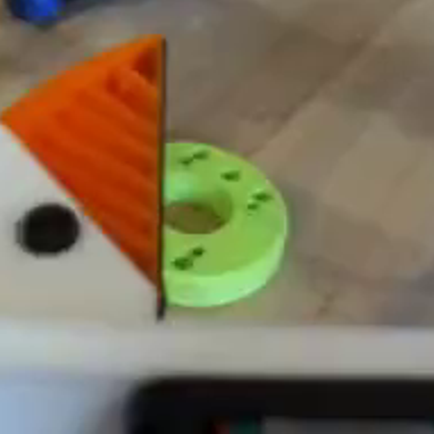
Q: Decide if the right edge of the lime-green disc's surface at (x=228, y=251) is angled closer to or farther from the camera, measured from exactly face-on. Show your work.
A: Normal (right, down, forward): [0.15, -0.67, -0.72]
Result: Farther.
